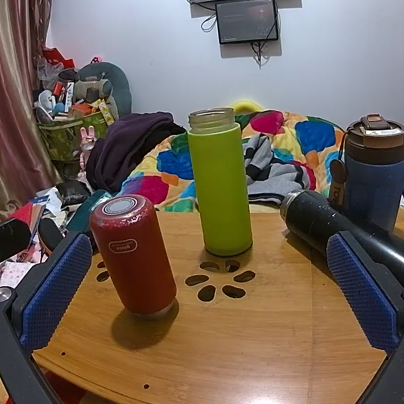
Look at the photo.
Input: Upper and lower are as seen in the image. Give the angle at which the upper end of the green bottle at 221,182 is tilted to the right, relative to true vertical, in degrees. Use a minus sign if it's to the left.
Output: -1
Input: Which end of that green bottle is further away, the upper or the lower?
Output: lower
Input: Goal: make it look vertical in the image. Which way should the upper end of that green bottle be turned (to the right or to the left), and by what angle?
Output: turn it right by 7 deg
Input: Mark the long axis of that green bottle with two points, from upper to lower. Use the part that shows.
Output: 212,109 and 231,255
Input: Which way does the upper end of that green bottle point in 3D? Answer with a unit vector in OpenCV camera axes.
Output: x=-0.14, y=-0.89, z=-0.44
